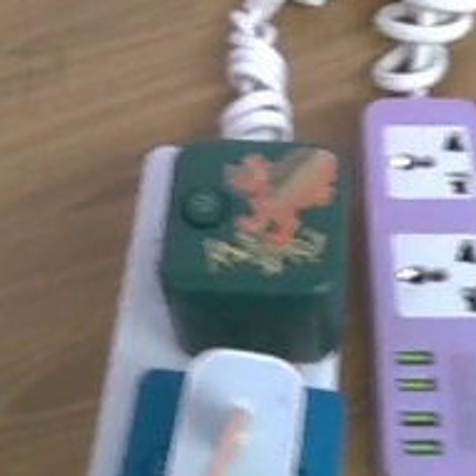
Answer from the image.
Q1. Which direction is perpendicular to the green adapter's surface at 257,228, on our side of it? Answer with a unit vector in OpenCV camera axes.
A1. (-0.06, -0.46, -0.89)

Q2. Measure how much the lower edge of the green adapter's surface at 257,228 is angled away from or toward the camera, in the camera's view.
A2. 28° toward

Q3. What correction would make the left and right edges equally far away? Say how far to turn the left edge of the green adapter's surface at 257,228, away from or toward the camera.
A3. turn it 3° toward the camera

